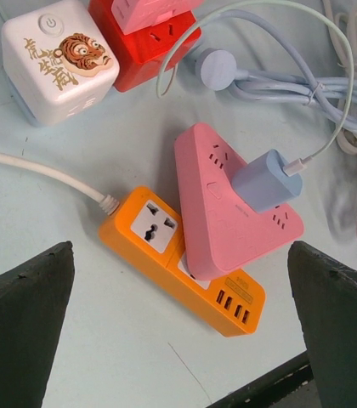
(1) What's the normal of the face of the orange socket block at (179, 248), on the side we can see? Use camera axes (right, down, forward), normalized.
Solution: [0.54, -0.31, -0.78]
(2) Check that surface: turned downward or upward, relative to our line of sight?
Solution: upward
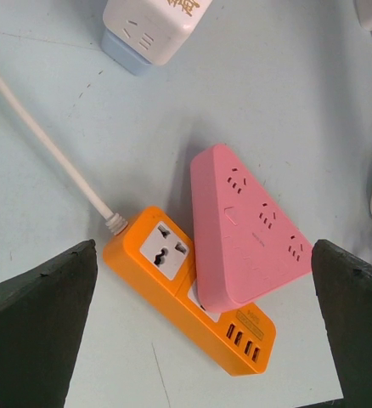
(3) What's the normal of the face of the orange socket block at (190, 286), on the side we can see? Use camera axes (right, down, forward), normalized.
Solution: [0.60, -0.34, -0.73]
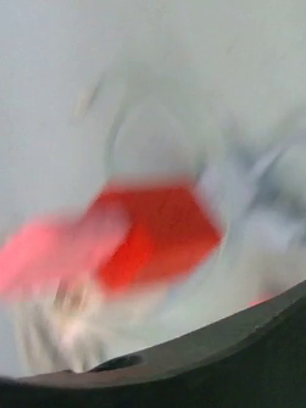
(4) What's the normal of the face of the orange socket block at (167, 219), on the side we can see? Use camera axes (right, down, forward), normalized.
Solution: [0.45, -0.56, -0.70]
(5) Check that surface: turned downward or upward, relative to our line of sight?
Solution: upward
